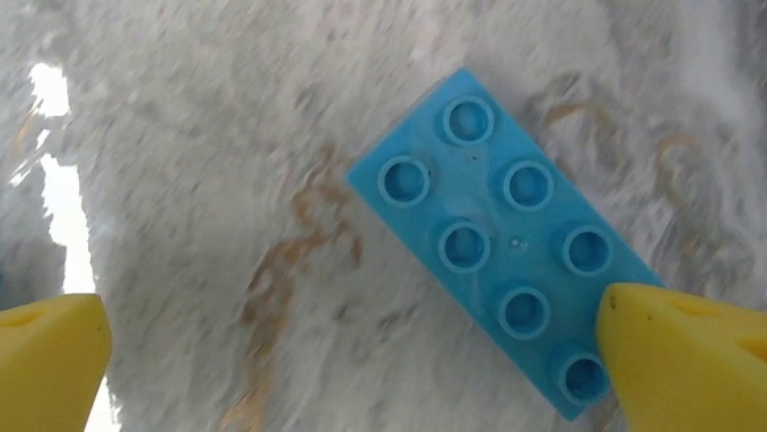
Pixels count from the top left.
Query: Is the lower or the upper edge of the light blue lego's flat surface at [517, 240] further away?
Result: lower
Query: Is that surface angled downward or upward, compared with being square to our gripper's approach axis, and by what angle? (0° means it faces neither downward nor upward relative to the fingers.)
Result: up by 26 degrees
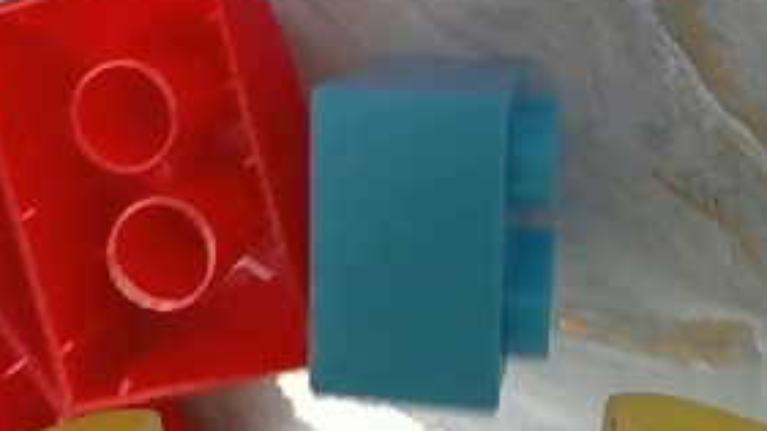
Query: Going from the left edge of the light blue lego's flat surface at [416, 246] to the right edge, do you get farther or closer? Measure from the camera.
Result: closer
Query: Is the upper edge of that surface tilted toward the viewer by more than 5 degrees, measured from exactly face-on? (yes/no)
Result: yes
